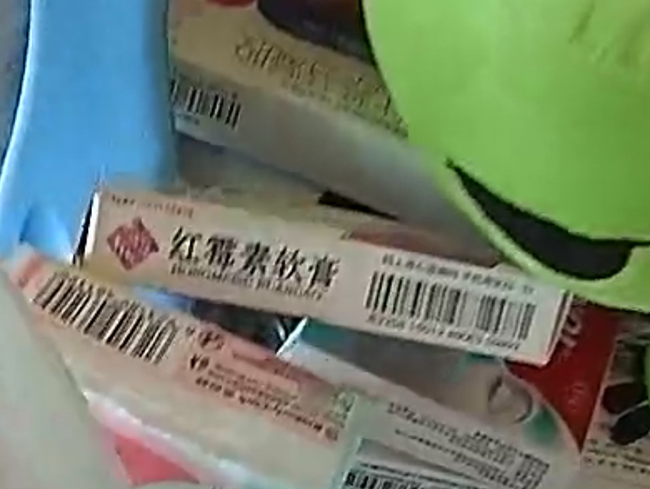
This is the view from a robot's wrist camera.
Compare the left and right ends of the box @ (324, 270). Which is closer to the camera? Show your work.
Ends: left (84, 223); right (562, 322)
Axis, right to left (right, down, forward): (-0.95, -0.19, -0.26)
Result: the left end

